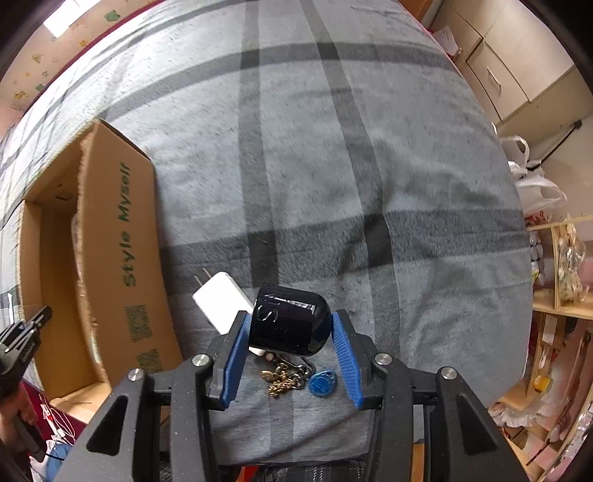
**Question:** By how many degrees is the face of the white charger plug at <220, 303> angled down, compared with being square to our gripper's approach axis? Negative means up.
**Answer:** -23

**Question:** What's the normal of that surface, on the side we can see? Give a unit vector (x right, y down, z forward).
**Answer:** (0.01, -0.21, -0.98)

